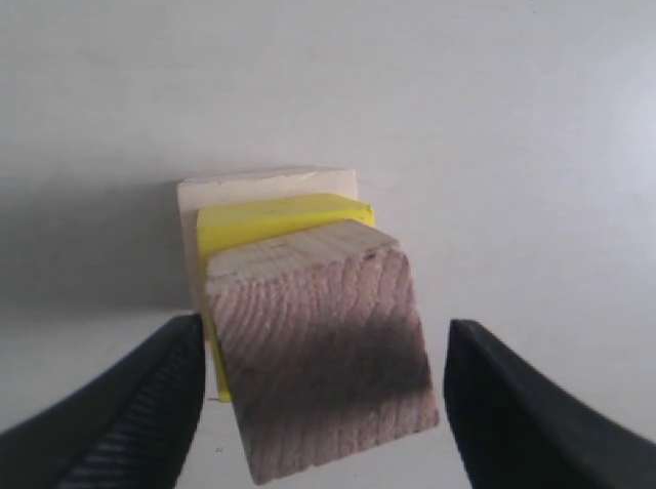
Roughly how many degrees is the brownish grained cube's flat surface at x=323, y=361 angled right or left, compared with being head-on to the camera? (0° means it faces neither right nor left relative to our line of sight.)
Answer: 12 degrees right
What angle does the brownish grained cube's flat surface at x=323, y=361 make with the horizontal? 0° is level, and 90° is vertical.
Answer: 1 degree
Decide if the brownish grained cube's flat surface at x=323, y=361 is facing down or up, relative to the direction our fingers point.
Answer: up
